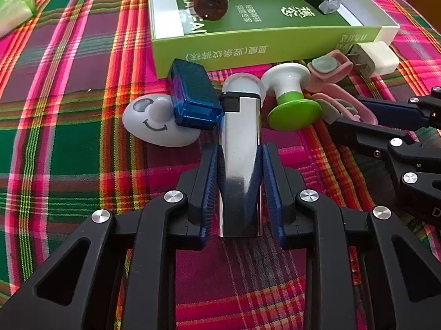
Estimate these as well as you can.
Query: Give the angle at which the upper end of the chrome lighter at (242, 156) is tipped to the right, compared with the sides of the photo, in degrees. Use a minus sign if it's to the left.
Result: 1
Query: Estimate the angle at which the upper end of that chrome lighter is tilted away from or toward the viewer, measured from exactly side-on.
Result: Away by 11°.
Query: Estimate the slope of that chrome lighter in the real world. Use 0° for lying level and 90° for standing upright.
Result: 14°.
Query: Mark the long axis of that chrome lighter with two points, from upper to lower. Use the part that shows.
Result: (243, 73) and (240, 238)
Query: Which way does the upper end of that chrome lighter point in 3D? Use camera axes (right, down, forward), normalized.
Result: [0.04, -0.99, 0.13]
